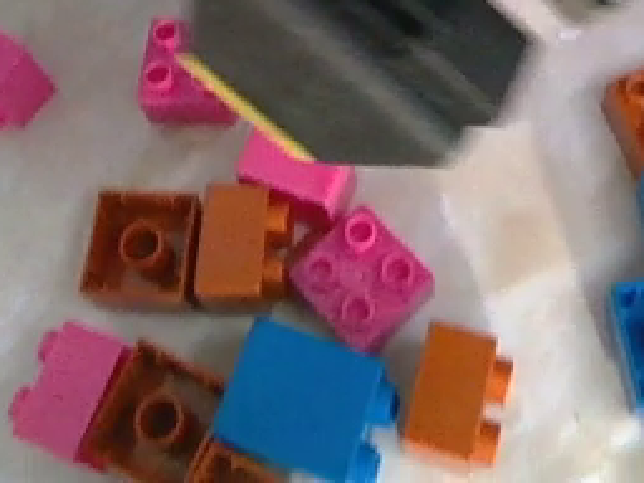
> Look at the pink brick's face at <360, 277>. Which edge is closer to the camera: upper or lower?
Lower
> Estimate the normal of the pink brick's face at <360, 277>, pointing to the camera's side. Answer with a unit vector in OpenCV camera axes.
[-0.11, -0.26, -0.96]
